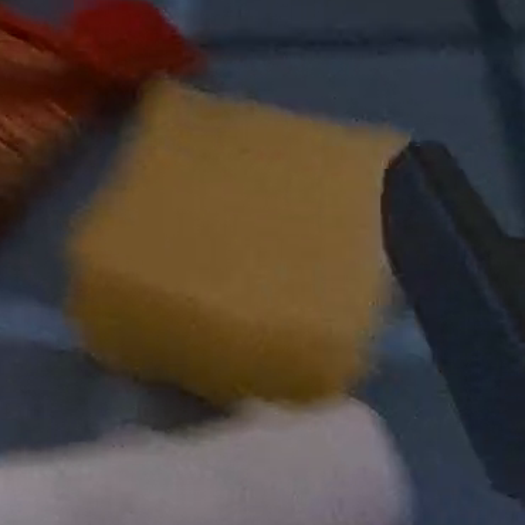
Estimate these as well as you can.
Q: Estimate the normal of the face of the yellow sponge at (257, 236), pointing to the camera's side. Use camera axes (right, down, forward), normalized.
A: x=0.00, y=-0.54, z=-0.84
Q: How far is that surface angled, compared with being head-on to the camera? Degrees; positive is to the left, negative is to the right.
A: 0
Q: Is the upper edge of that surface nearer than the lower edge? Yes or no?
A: No
